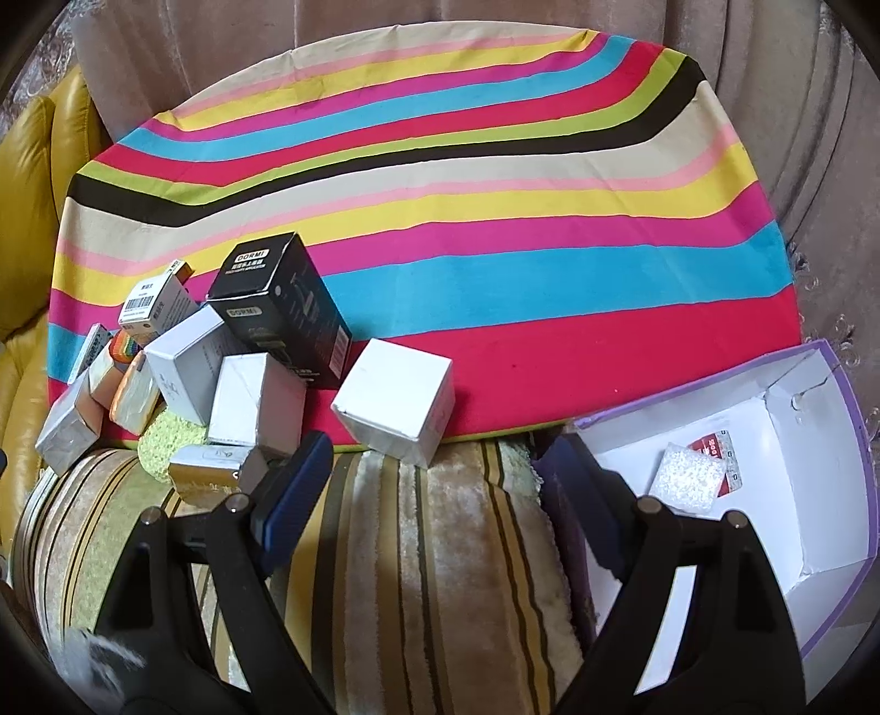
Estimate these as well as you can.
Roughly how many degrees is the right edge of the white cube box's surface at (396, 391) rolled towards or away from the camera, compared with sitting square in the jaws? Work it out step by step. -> Normal (right, down, forward): x=-0.09, y=-0.47, z=-0.88
Line between the fingertips: x=1.00, y=0.00, z=-0.01
Result: towards by 5°
